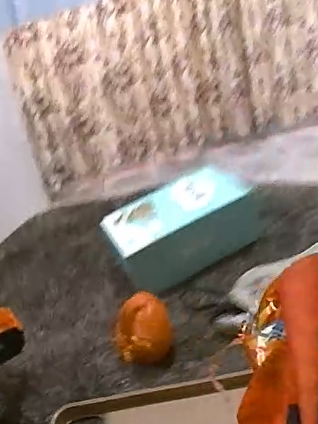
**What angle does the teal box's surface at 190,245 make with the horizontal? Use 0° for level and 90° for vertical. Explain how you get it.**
Normal (right, down, forward): (0.35, 0.32, -0.88)
Up: (-0.26, -0.89, -0.37)
Result: 87°

